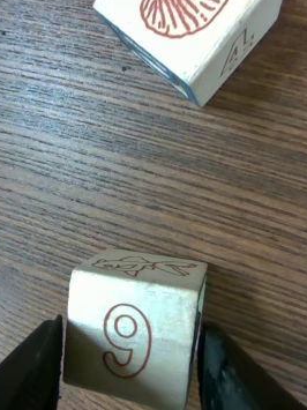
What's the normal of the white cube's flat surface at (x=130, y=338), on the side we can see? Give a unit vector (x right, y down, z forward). (-0.16, 0.02, -0.99)
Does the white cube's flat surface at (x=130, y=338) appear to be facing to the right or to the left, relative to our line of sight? left
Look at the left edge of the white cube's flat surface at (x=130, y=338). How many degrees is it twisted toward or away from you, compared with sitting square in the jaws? 12 degrees away
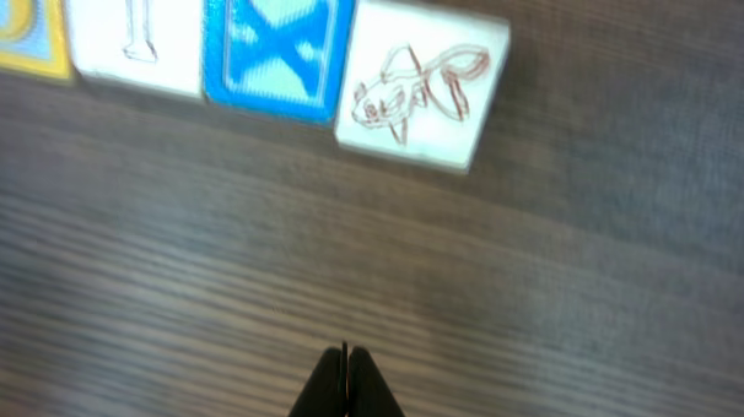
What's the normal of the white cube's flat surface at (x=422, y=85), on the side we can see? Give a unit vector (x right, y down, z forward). (-0.04, 0.39, -0.92)
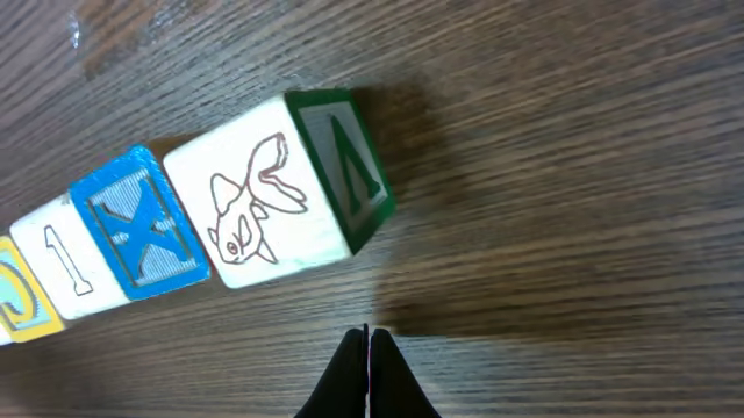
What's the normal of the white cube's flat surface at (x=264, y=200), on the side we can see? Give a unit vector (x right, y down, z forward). (-0.31, 0.30, -0.90)
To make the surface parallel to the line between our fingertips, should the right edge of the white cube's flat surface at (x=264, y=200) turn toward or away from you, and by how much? turn it 18 degrees away from me
